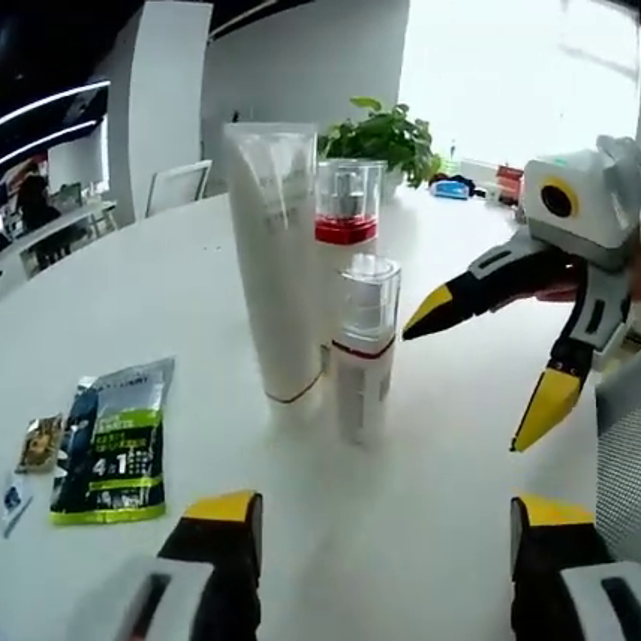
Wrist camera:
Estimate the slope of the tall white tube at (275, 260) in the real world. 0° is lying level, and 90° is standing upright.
88 degrees
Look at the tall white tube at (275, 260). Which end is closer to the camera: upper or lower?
the upper end
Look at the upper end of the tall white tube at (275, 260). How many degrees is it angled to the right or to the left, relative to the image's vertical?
to the left by 6 degrees
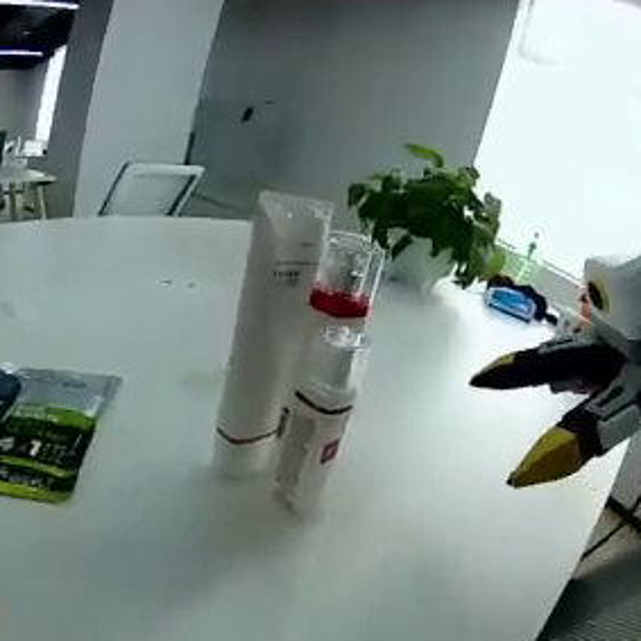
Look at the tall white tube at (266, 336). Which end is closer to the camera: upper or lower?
the upper end
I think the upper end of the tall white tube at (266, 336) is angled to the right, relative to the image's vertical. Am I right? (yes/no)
yes
